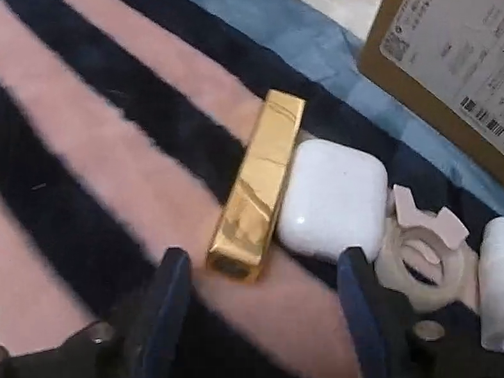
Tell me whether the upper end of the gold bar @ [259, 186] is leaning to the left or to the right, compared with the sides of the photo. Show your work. Ends: upper [287, 93]; lower [231, 278]
Result: To the right.
